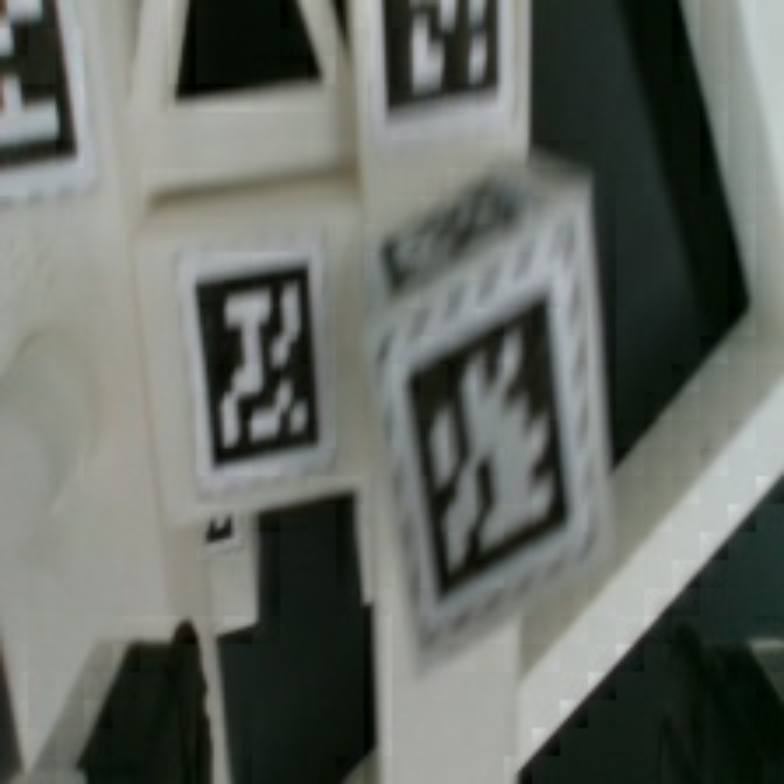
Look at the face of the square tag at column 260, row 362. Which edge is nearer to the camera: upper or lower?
The upper edge
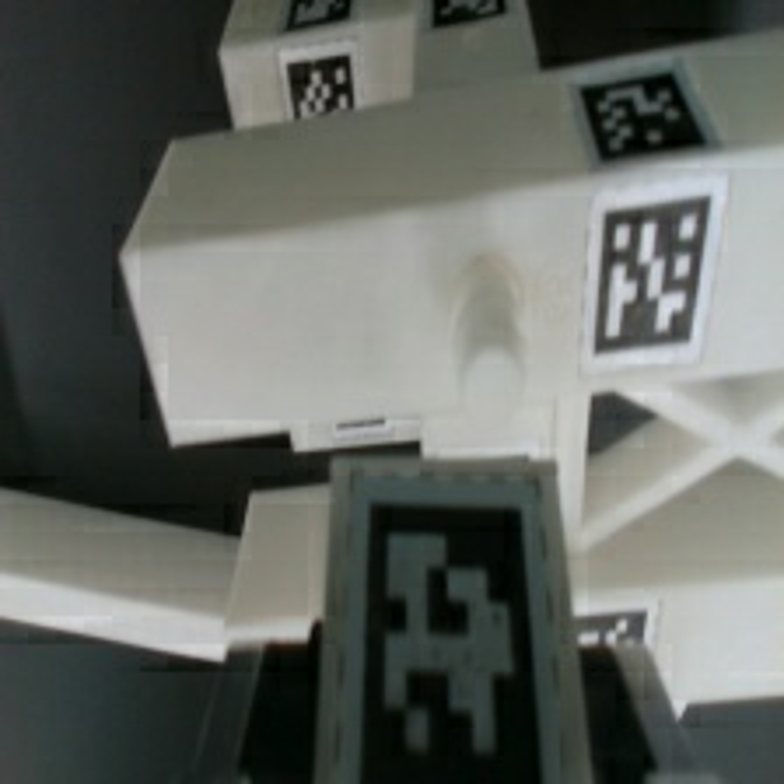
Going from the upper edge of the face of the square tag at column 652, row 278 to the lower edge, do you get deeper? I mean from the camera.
Yes
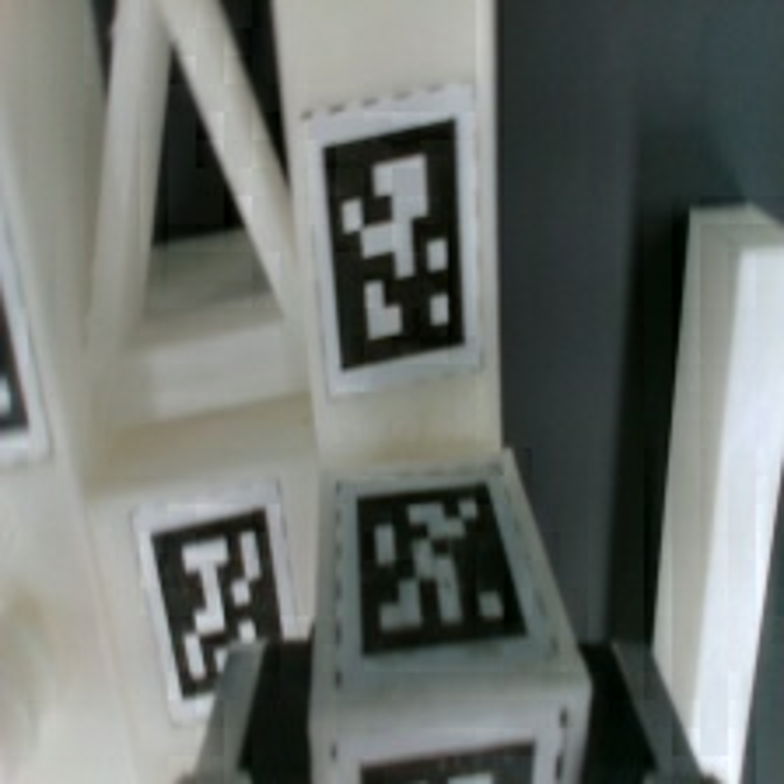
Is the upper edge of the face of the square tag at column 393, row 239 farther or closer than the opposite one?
Closer
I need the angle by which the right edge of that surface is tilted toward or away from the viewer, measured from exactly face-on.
0 deg
